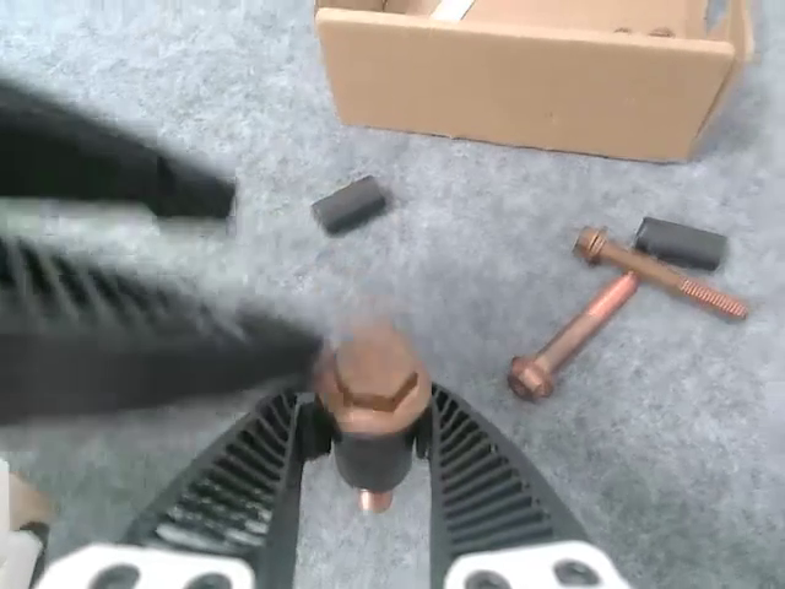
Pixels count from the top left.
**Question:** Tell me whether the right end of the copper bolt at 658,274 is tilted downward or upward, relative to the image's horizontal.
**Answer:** Downward

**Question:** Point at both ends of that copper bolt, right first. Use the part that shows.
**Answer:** 748,313 and 577,238

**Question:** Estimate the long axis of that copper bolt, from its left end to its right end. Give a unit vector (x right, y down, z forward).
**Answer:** (0.86, 0.44, -0.26)

